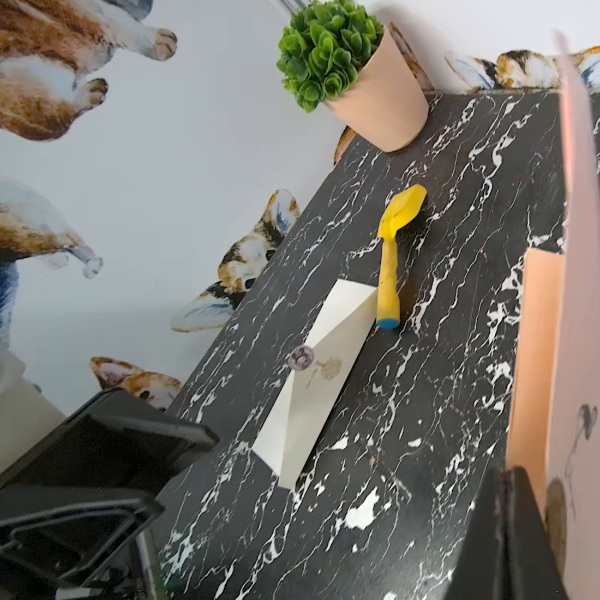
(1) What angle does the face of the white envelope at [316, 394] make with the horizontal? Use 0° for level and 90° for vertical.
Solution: 78°
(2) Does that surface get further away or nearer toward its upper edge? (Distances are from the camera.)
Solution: Nearer
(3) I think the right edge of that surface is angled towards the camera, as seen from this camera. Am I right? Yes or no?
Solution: No
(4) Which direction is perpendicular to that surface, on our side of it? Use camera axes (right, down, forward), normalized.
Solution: [0.27, 0.08, -0.96]
